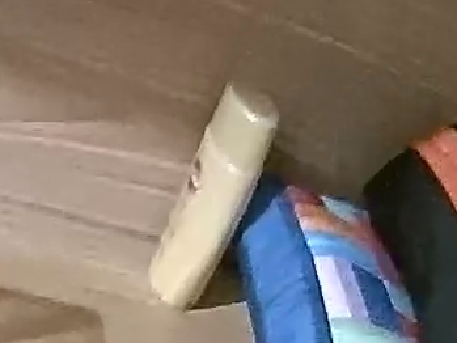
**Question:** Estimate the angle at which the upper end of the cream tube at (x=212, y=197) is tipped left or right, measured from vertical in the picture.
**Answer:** Right by 23°

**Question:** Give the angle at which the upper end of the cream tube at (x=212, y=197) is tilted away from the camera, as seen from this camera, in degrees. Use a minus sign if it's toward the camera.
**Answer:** -28

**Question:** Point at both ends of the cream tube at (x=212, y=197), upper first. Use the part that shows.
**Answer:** (x=256, y=90) and (x=164, y=302)

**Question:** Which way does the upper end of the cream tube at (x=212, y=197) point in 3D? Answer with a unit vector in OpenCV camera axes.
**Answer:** (0.38, -0.82, -0.43)

